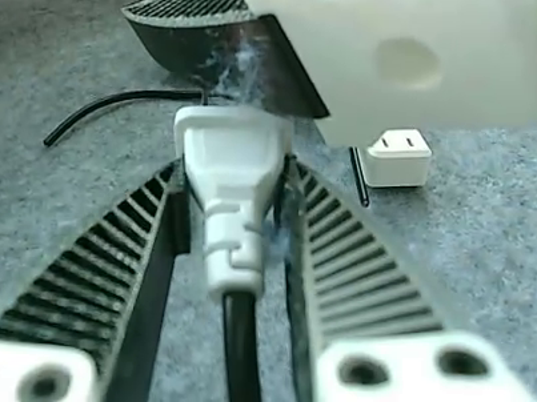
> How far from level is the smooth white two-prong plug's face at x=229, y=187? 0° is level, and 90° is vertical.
18 degrees.
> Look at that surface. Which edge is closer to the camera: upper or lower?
Lower.
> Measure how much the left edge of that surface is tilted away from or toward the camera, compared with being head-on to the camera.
Away by 4 degrees.
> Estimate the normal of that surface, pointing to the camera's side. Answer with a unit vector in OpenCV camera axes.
(-0.01, -0.46, -0.89)
